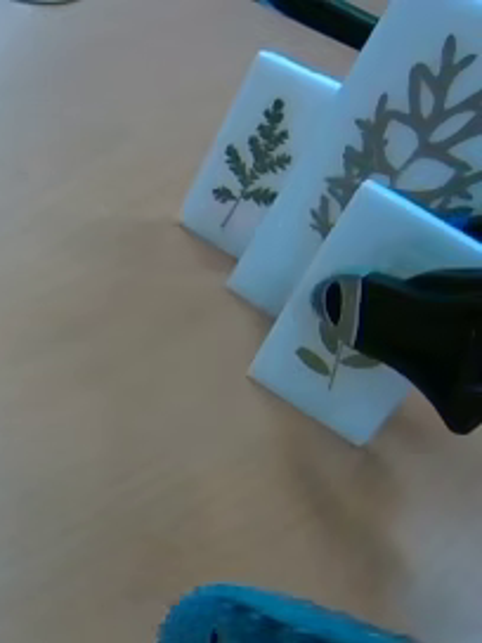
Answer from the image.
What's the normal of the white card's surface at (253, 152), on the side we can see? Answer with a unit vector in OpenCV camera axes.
[-0.50, 0.25, -0.83]
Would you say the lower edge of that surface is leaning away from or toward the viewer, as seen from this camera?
Away
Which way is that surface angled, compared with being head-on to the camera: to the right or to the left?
Left
